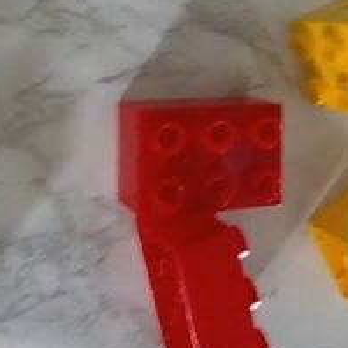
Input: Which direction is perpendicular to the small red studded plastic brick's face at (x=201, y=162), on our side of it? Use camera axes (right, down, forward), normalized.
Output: [0.40, 0.22, -0.89]
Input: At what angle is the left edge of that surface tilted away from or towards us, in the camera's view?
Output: 26 degrees towards
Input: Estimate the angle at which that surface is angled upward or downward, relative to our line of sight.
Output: 13 degrees down
